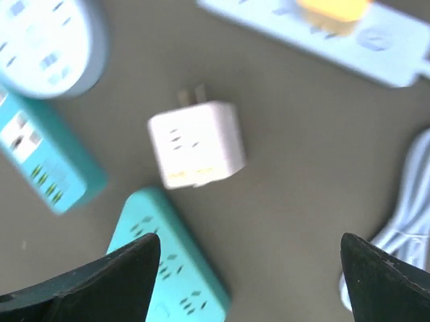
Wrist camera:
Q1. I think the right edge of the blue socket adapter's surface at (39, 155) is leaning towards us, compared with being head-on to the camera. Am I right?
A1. Yes

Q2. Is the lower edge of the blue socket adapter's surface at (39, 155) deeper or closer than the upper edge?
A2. Deeper

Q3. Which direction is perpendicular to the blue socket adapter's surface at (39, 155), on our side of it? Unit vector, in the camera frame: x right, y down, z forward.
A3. x=-0.30, y=0.13, z=-0.94

